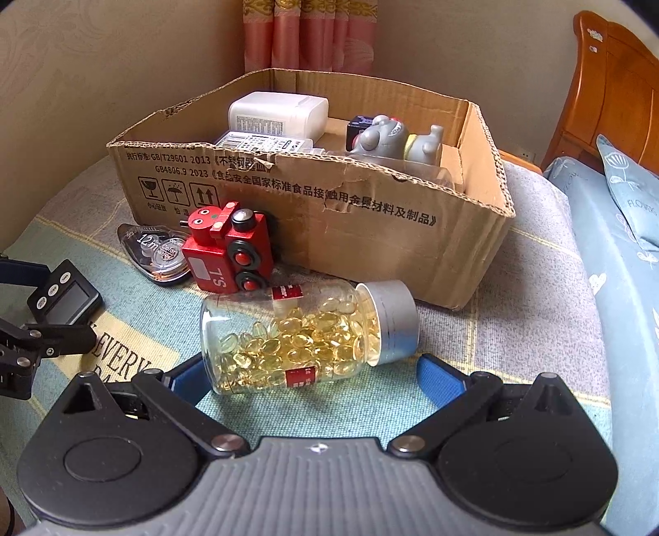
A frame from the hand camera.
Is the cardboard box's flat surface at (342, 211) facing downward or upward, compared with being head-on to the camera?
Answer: downward
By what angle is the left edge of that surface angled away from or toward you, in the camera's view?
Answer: 19° away from me
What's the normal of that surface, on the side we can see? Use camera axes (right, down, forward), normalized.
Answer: (-0.30, 0.68, -0.67)
